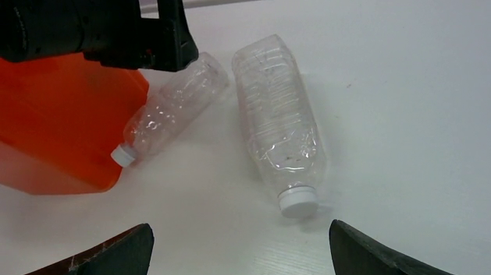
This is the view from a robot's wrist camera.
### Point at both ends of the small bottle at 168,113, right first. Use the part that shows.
220,64 and 117,162

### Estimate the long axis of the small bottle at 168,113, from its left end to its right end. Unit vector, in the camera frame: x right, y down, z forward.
(0.73, -0.68, 0.09)

